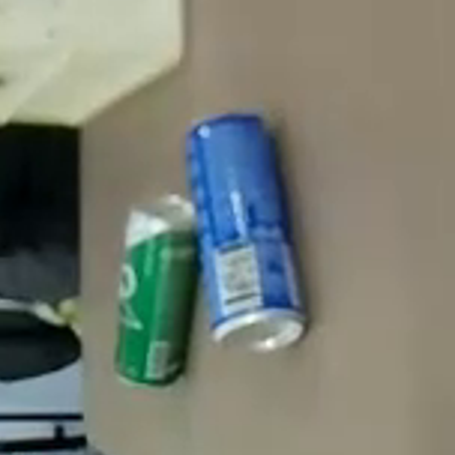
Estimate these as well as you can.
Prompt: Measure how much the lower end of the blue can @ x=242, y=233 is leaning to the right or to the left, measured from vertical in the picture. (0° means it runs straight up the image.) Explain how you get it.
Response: Ends: lower x=259, y=351; upper x=224, y=115
Result: 8° right

